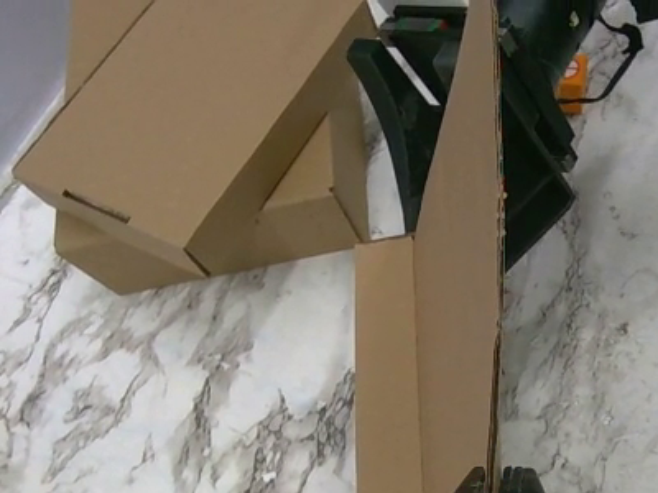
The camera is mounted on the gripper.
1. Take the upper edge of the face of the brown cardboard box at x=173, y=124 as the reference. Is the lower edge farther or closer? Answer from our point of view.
Closer
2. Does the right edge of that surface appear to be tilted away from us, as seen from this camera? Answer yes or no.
No
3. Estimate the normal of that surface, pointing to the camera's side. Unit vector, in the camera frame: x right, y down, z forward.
x=-0.33, y=-0.51, z=-0.79
